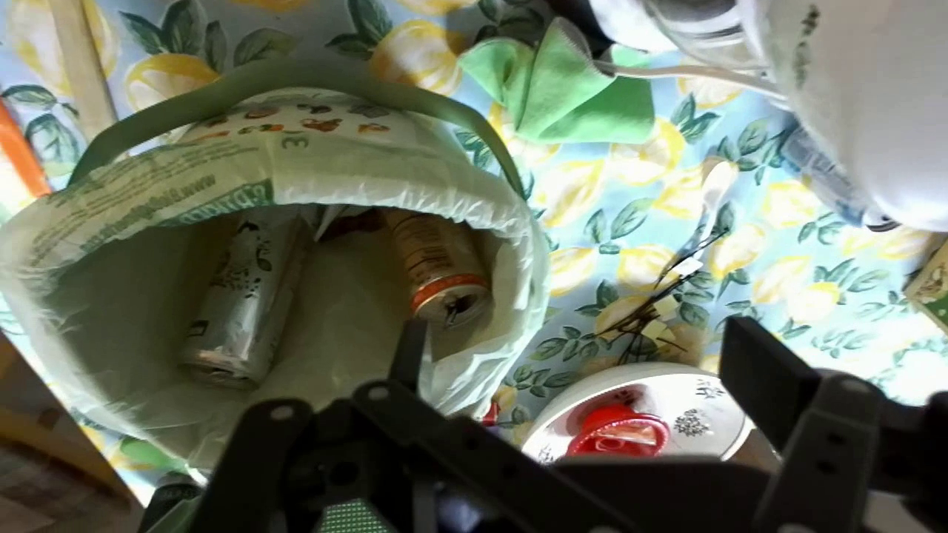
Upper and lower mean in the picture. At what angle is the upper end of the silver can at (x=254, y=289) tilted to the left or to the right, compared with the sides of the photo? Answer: 21 degrees right
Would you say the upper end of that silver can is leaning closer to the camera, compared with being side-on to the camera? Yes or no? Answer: no
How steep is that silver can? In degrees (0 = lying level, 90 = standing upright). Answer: 58 degrees
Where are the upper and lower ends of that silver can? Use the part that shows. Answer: (x=289, y=197) and (x=216, y=387)
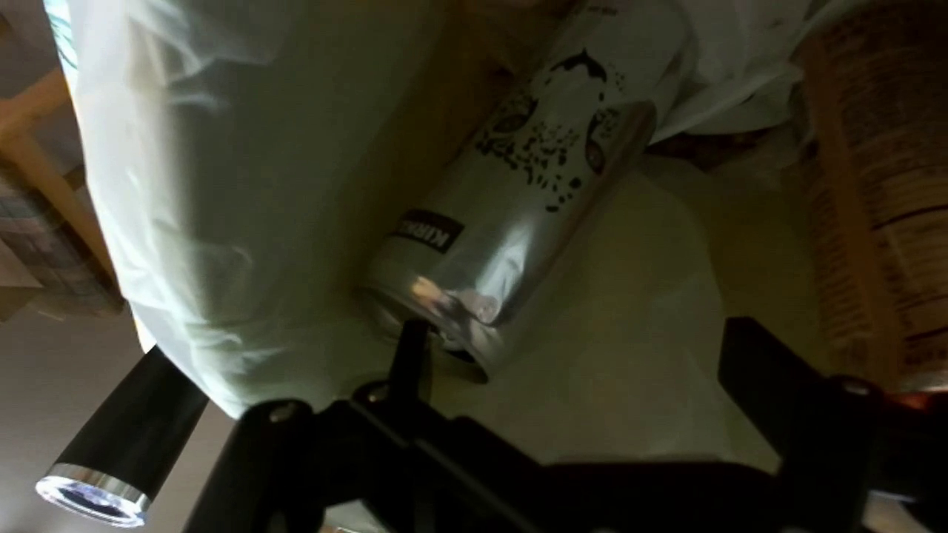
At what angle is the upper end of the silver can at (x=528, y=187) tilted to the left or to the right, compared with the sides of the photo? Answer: 38 degrees right
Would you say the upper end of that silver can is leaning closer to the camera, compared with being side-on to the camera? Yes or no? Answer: no
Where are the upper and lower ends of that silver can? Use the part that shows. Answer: (x=669, y=4) and (x=405, y=346)
